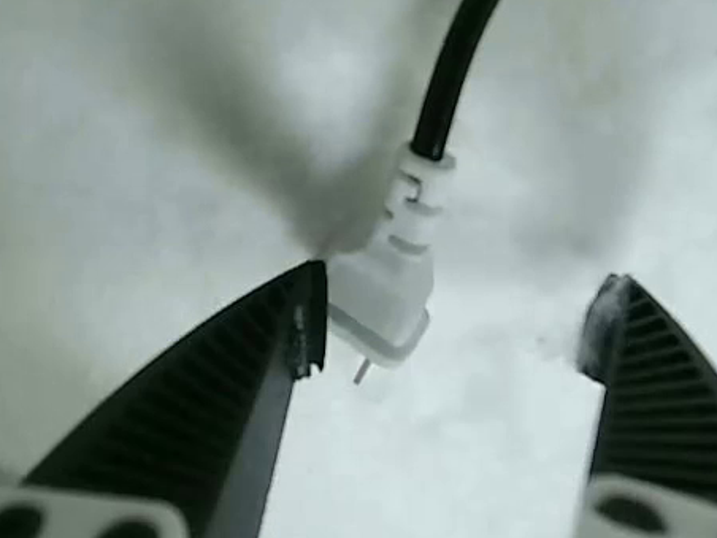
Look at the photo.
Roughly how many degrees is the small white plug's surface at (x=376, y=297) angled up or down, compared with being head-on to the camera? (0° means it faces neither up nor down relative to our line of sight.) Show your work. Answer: Normal (right, down, forward): (-0.19, 0.31, -0.93)
Result: down by 21°
